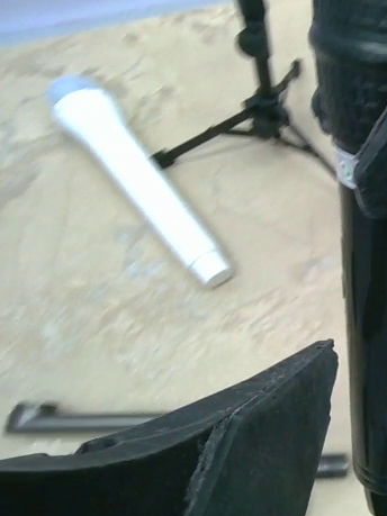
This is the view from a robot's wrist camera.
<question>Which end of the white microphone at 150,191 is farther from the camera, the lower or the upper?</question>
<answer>upper</answer>
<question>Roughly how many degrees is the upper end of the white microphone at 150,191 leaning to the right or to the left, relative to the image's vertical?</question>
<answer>left by 38°</answer>
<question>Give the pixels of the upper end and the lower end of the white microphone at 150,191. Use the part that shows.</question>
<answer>61,77 and 221,283</answer>
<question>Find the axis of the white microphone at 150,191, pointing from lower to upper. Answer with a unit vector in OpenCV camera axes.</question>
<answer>(-0.50, -0.76, 0.41)</answer>
